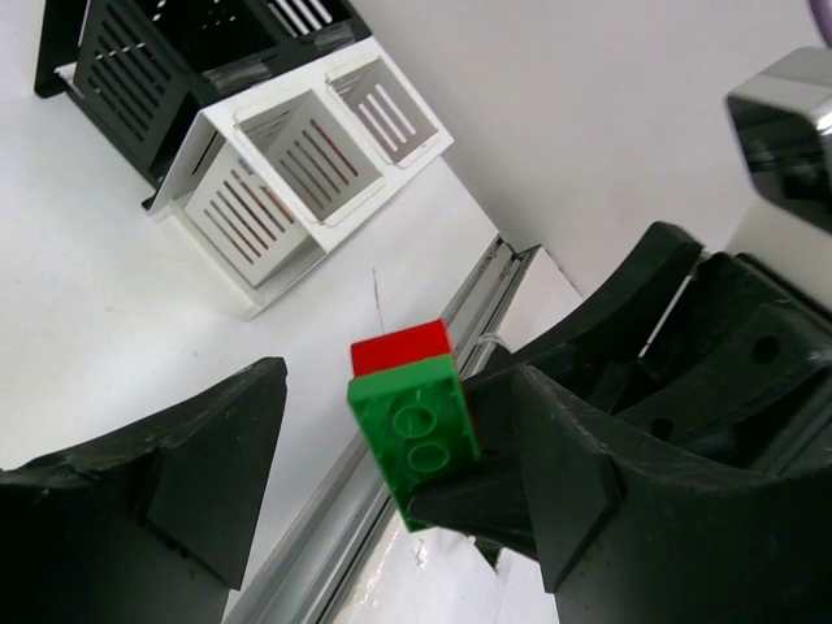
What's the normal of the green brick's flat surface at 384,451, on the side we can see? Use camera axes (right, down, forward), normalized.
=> (0.09, 0.53, -0.85)
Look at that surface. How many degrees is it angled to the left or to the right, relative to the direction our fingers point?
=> 6° right
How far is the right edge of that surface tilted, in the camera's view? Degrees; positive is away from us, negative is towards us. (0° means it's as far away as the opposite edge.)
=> 4
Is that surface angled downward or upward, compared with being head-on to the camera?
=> down
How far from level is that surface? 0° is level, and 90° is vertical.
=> 61°
